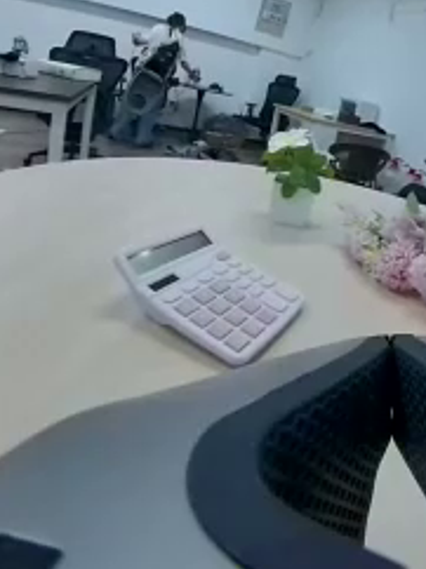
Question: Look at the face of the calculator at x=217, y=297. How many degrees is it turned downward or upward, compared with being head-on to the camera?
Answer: Upward by 50°.

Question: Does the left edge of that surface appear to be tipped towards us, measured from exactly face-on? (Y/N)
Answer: Y

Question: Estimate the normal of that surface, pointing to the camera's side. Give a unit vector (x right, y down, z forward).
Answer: (0.19, -0.77, -0.61)

